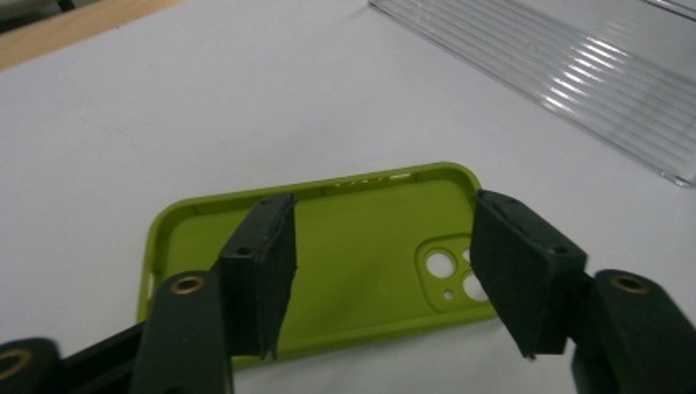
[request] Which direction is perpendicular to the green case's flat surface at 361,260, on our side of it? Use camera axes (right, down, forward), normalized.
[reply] (0.00, -0.56, -0.83)
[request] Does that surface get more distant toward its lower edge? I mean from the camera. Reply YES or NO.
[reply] NO
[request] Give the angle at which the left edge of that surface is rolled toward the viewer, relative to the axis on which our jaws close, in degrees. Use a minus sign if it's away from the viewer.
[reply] 0
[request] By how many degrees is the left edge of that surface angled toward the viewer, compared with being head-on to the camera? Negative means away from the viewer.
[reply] 2
